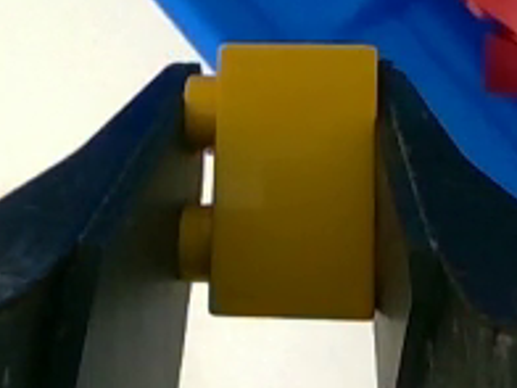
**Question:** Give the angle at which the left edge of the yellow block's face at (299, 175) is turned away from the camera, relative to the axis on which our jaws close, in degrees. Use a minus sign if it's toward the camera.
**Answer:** 3

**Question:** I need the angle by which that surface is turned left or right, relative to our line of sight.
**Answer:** left by 4°

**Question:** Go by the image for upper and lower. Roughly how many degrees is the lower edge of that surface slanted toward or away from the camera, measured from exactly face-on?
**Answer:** 0°

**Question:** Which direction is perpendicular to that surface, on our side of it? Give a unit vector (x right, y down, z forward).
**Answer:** [-0.12, 0.01, -0.99]

